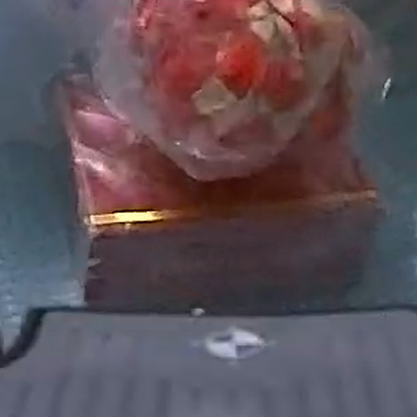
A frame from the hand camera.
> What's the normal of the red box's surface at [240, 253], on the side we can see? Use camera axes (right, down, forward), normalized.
[0.14, 0.75, -0.65]
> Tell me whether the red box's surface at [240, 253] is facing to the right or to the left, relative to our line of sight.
Right.
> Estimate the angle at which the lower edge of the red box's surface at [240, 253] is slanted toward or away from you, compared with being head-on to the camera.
52 degrees away.
